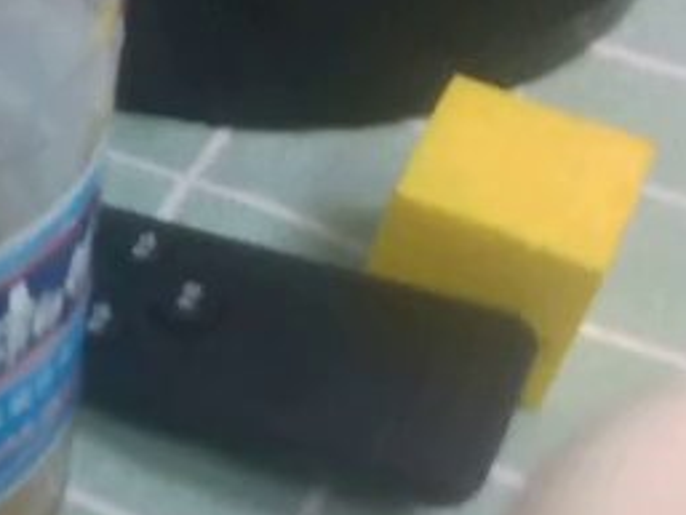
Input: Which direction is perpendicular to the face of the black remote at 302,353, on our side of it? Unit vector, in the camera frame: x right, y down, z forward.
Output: x=0.06, y=-0.70, z=-0.72
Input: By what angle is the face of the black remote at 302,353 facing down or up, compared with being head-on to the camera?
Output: 41 degrees up
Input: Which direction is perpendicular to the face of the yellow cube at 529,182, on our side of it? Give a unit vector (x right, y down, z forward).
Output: x=0.19, y=-0.69, z=-0.70
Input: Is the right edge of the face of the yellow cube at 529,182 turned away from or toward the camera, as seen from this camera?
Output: away from the camera
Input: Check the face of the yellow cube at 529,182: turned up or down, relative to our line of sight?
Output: up
